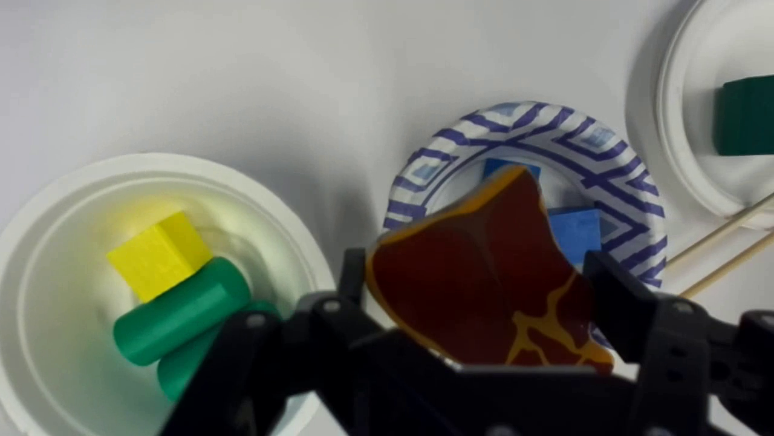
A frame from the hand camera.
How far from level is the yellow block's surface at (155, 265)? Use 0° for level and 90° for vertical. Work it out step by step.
Normal (right, down, forward): (0.13, 0.25, -0.96)
Up: (0.06, 0.11, -0.99)
Result: 9 degrees.
